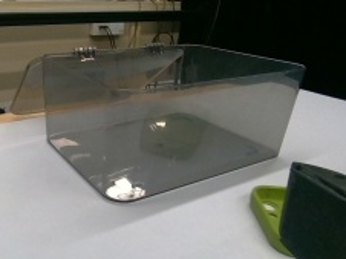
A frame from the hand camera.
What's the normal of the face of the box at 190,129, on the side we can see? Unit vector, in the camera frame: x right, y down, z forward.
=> (0.63, 0.36, -0.69)
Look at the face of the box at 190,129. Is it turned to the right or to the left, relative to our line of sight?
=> to the right
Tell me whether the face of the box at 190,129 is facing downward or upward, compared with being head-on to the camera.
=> downward
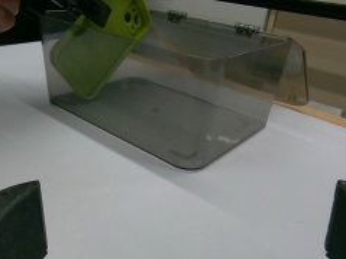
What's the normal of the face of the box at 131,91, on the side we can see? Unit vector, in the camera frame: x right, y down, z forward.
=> (-0.62, 0.30, -0.72)
